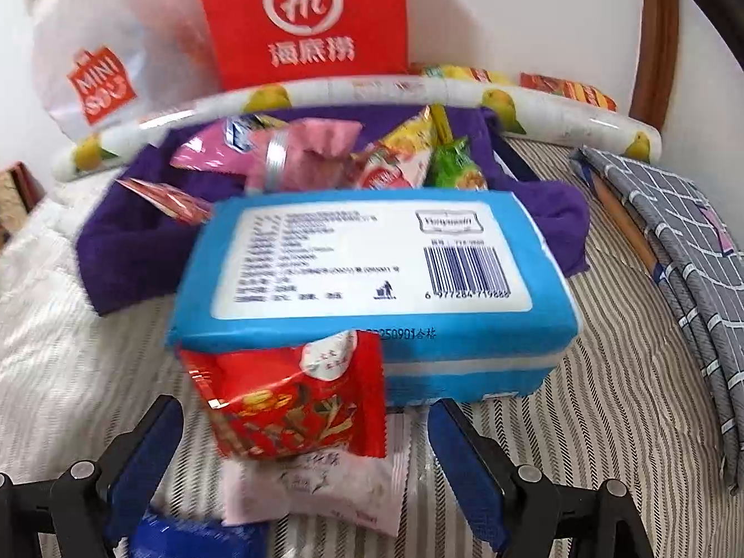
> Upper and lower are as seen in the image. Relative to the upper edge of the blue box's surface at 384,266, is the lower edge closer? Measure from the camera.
Yes
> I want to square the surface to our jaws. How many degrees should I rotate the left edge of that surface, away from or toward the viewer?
Turn it toward the viewer by 8 degrees
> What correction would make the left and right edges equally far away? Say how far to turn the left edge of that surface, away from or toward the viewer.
Turn it away from the viewer by 4 degrees
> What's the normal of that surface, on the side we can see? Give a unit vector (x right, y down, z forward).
x=0.02, y=-0.67, z=-0.74
